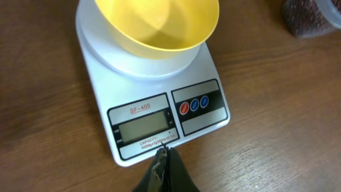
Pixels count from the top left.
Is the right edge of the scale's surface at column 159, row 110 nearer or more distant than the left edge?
More distant
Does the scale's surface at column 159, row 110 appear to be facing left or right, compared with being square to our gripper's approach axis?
Right
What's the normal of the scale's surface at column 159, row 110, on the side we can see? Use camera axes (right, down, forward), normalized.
[0.34, -0.13, -0.93]
